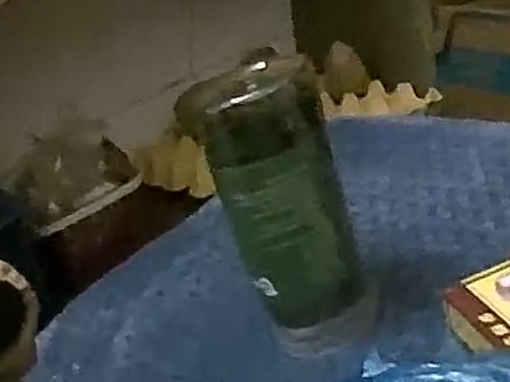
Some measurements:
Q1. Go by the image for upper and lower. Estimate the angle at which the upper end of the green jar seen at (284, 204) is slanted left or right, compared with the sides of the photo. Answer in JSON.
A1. {"direction": "left", "degrees": 19}

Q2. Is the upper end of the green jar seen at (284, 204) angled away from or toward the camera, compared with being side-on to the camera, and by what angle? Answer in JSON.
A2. {"direction": "toward", "degrees": 21}

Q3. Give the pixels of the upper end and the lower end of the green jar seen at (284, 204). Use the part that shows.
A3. (242, 60) and (338, 346)

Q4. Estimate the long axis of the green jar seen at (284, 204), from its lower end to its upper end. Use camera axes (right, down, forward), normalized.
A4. x=-0.35, y=-0.88, z=-0.32

